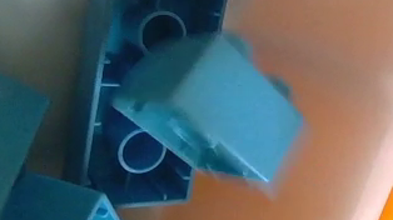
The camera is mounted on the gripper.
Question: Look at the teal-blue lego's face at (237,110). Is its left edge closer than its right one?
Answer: yes

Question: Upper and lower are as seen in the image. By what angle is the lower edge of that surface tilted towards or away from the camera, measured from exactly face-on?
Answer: 11 degrees towards

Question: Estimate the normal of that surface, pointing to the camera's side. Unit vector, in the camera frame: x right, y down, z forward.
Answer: x=0.31, y=-0.18, z=-0.93

